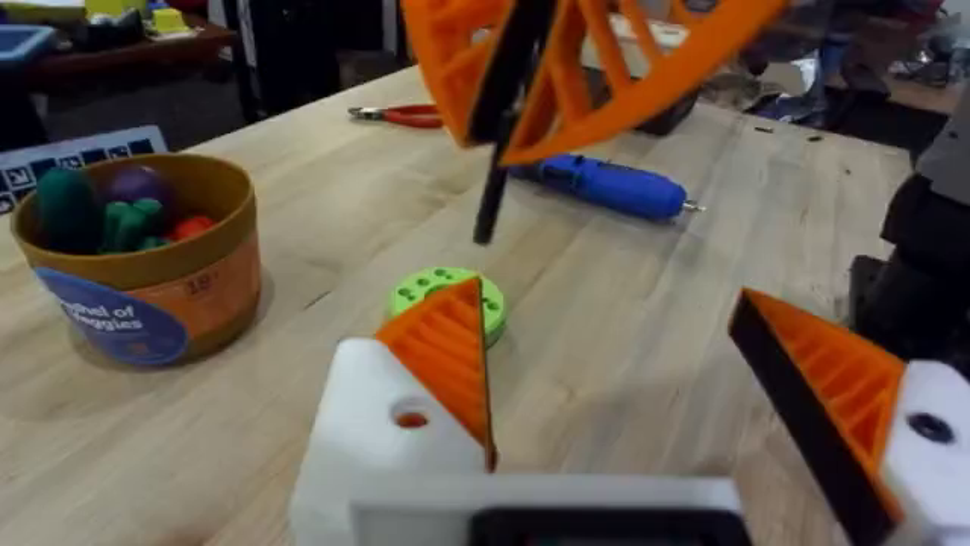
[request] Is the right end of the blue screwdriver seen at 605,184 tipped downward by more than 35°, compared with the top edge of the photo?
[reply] No.
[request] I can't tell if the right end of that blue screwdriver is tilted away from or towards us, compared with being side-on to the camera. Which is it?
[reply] Towards.
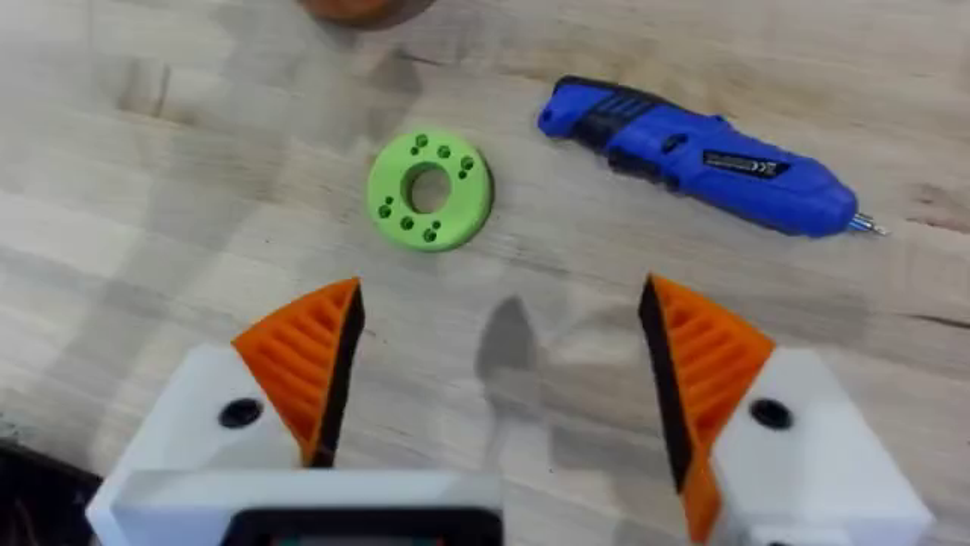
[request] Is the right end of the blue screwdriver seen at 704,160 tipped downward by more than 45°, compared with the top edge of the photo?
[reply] No.
